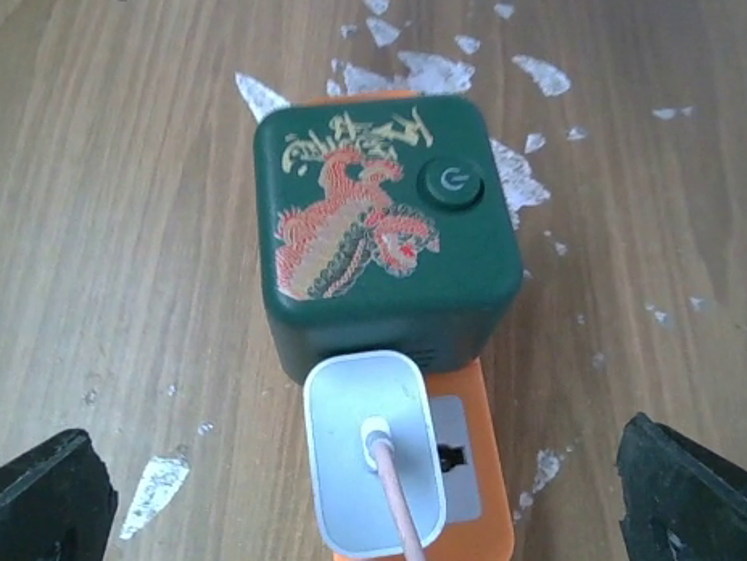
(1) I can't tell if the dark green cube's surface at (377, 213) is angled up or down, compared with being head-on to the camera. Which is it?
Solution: up
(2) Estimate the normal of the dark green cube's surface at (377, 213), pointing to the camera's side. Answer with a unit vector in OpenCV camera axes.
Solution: [0.05, -0.39, -0.92]
